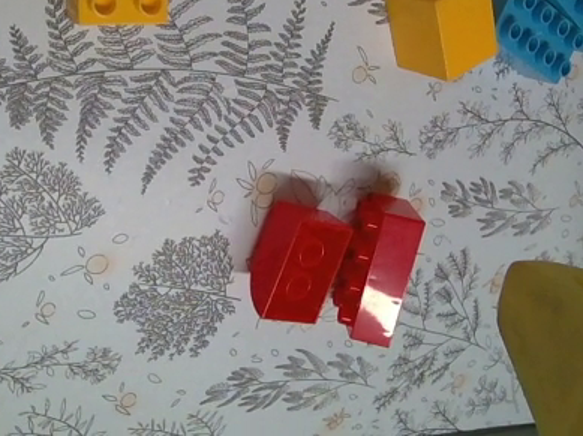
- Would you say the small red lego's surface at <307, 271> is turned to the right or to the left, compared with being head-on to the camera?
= right
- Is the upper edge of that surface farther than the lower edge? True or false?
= false
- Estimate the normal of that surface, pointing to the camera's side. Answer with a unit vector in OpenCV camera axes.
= (0.50, 0.38, -0.78)
